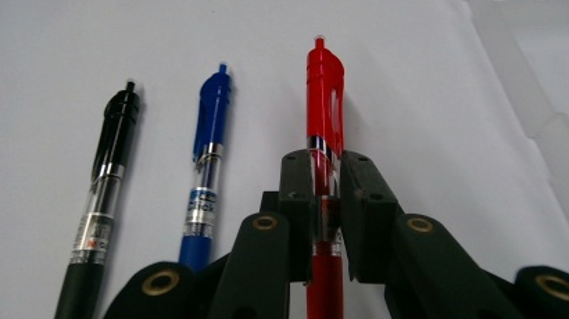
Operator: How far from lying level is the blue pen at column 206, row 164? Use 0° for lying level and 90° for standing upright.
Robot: 1 deg
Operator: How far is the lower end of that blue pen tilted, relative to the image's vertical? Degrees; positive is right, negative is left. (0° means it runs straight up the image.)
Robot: -7
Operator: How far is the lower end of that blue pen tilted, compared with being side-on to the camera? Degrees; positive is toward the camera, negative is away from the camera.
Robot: 29
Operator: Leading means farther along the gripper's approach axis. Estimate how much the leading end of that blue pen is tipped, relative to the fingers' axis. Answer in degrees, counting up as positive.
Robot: 43
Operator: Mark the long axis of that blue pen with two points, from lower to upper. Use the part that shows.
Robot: column 194, row 271 and column 219, row 63
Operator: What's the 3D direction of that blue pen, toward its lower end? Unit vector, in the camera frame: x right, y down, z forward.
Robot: (0.02, 0.88, -0.47)
